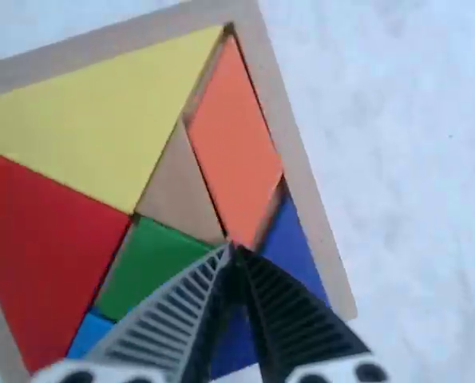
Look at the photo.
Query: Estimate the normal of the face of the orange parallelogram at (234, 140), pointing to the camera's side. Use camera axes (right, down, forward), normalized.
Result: x=0.05, y=0.06, z=-1.00
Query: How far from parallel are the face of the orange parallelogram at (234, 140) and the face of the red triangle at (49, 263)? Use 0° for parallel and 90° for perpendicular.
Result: 1°
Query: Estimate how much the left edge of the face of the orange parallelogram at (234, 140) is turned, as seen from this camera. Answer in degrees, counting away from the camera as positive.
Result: -2
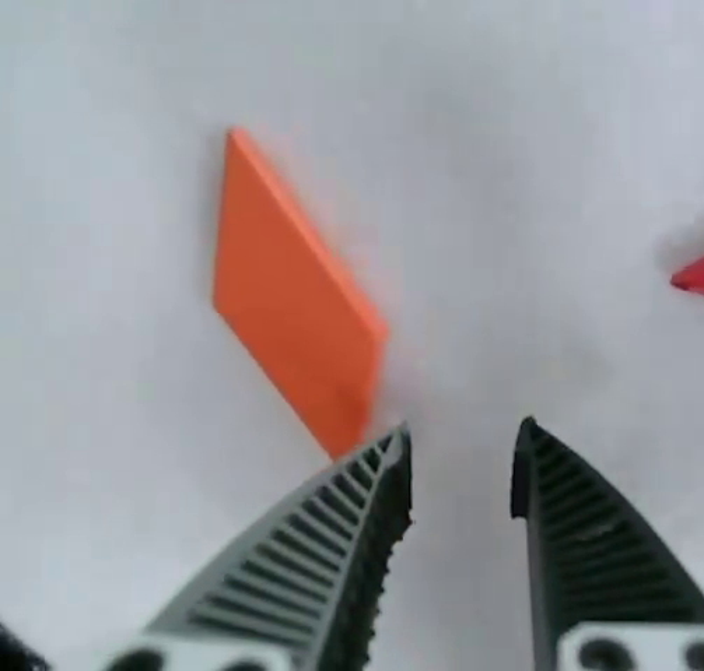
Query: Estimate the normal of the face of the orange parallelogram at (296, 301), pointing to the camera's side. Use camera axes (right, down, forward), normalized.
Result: x=-0.28, y=0.37, z=-0.89
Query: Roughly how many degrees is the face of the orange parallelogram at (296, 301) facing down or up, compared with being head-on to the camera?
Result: down by 20°
